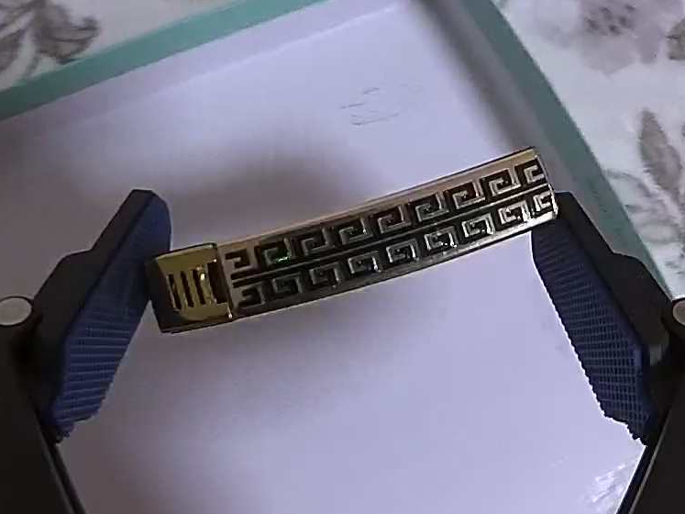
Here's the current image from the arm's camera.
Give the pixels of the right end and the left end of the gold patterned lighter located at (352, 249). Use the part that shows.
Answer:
(547, 176) and (152, 303)
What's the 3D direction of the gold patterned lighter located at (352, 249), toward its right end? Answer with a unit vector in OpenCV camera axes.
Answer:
(0.95, -0.31, 0.02)
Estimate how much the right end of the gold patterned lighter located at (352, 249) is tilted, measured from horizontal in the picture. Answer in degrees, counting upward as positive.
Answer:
18
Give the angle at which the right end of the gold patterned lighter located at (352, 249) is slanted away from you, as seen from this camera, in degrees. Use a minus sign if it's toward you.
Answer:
3
